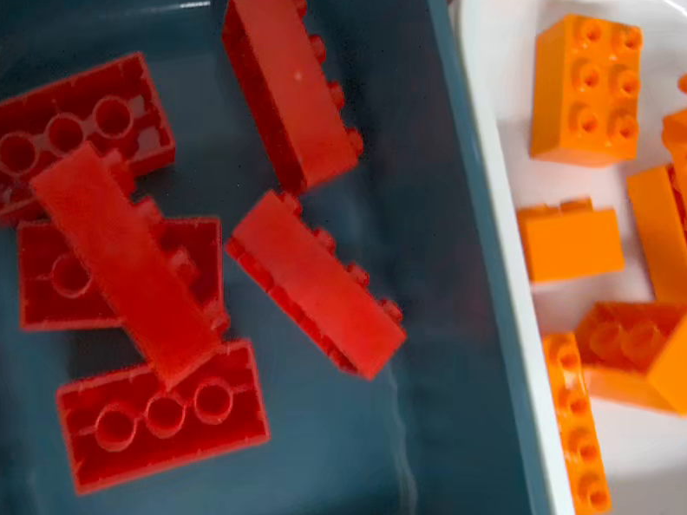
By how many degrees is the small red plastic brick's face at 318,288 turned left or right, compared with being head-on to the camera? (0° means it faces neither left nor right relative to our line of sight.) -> right by 13°
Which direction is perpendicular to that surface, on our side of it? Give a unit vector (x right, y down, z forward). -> [0.26, -0.09, -0.96]
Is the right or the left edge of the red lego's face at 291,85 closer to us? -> the left edge
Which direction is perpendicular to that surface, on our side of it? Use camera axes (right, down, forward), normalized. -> [0.28, -0.07, -0.96]
